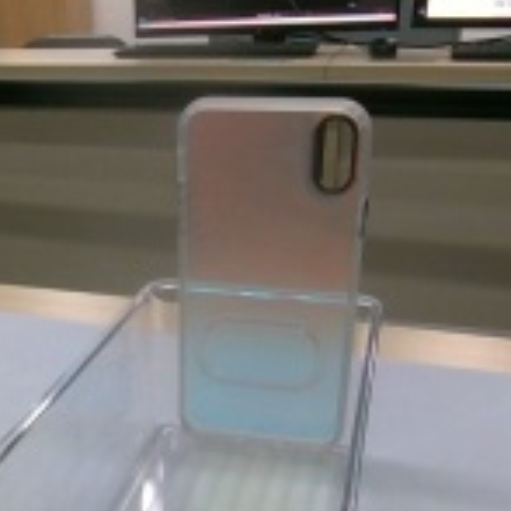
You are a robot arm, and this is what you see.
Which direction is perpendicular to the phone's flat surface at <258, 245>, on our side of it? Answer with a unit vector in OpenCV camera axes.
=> [-0.12, 0.29, -0.95]
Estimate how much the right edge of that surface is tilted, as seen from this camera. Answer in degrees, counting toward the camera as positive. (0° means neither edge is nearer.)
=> 7
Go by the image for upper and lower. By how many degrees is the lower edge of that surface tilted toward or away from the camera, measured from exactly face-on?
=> away from the camera by 16 deg
